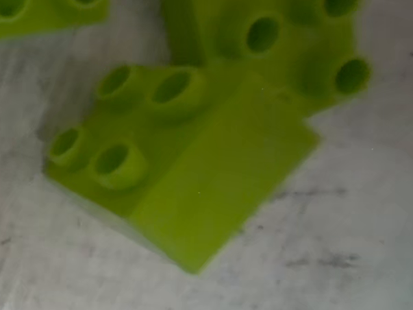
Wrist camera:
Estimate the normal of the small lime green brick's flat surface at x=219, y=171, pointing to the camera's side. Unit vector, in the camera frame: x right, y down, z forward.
[0.68, 0.20, -0.71]
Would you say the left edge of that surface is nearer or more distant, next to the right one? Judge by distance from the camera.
Nearer.
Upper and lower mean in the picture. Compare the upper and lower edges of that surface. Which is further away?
Lower.
